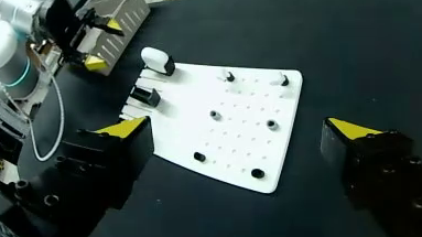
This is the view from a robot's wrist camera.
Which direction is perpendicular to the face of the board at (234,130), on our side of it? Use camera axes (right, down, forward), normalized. (-0.47, -0.37, -0.80)
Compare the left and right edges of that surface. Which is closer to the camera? right
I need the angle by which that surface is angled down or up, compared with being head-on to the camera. up by 20°
